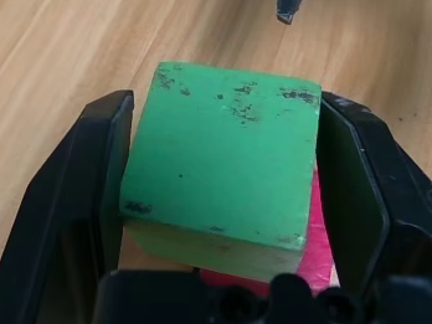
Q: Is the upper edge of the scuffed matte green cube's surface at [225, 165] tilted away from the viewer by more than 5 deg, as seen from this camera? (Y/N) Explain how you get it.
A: Normal (right, down, forward): x=-0.03, y=-0.38, z=-0.92
Result: Y
